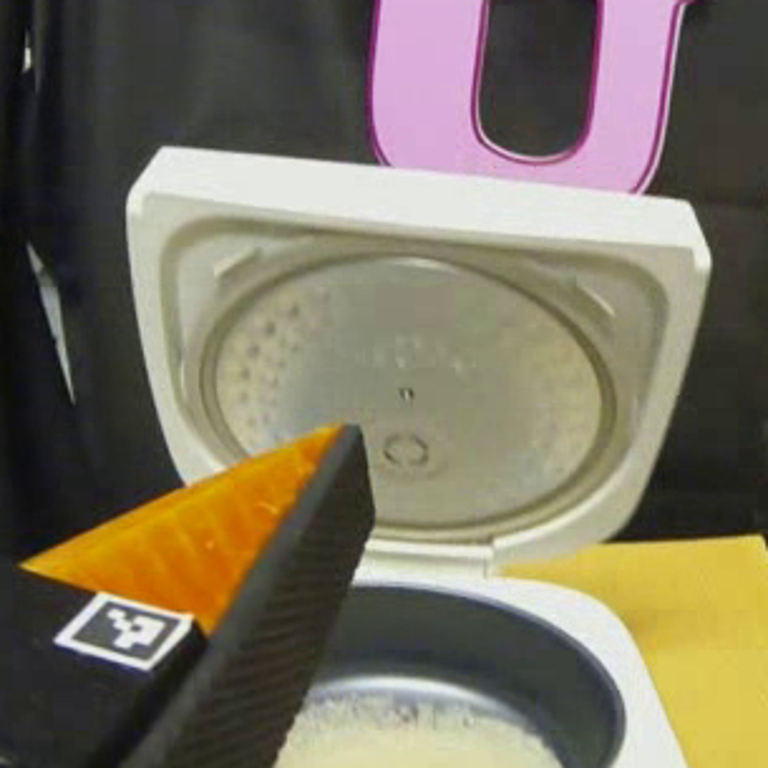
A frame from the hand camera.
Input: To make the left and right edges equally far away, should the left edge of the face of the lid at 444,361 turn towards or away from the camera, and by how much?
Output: Turn it towards the camera by 5 degrees.
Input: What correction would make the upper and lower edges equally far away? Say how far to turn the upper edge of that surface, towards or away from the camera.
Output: Turn it away from the camera by 40 degrees.
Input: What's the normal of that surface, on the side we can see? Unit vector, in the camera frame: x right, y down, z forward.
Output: [-0.13, 0.67, -0.73]
